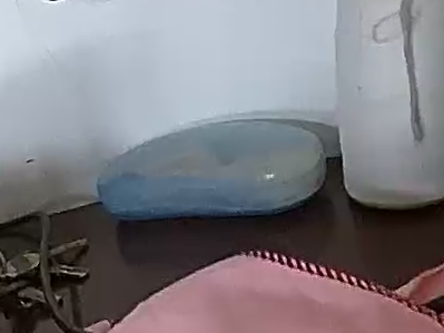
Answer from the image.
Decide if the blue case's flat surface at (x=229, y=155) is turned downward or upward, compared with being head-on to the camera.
Up.
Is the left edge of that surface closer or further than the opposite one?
Further.
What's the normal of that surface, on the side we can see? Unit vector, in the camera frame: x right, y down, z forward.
(-0.38, -0.73, -0.56)
